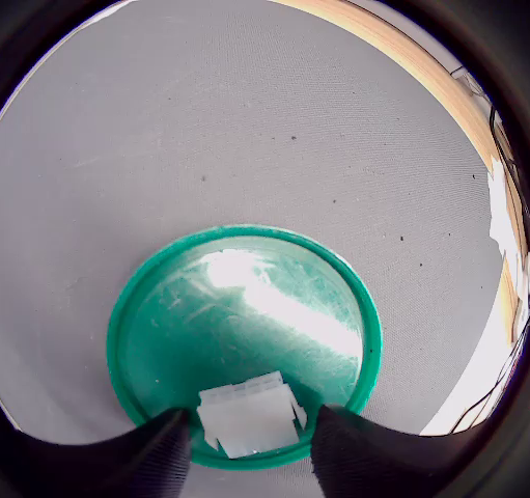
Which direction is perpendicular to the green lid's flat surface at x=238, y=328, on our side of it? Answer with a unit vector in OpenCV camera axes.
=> x=0.08, y=-0.04, z=-1.00
